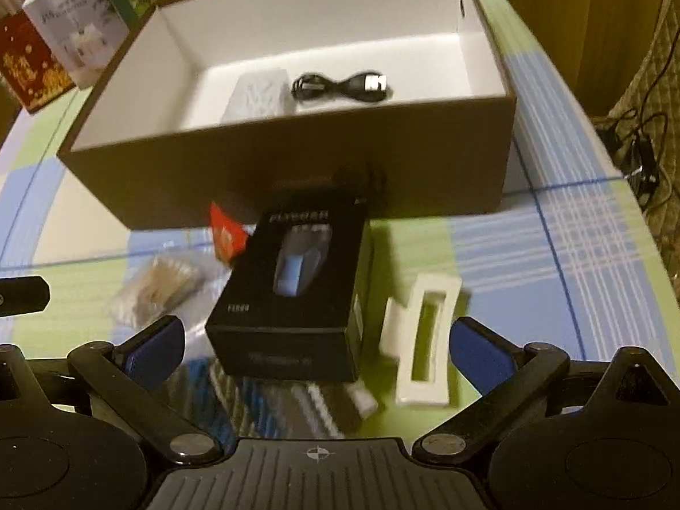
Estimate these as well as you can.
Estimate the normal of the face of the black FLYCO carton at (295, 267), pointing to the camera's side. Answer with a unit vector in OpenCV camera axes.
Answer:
x=-0.15, y=-0.78, z=-0.61
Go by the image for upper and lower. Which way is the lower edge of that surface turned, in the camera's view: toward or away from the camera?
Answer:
toward
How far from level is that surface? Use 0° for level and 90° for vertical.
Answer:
24 degrees
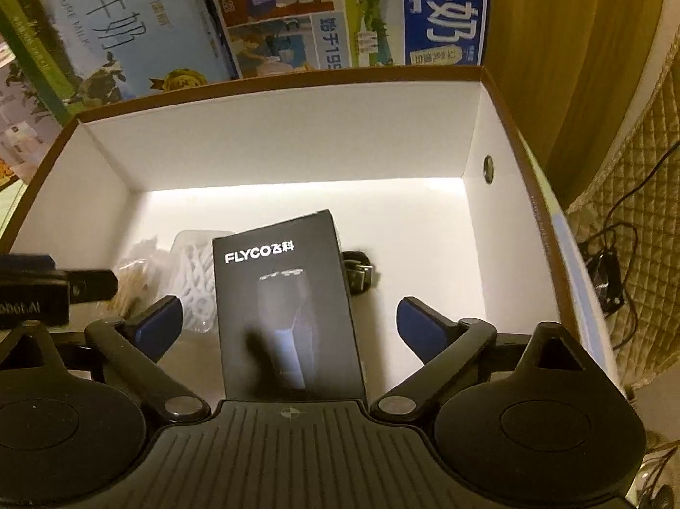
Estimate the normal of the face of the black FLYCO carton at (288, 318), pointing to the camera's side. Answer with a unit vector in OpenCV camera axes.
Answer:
x=-0.10, y=-0.29, z=-0.95
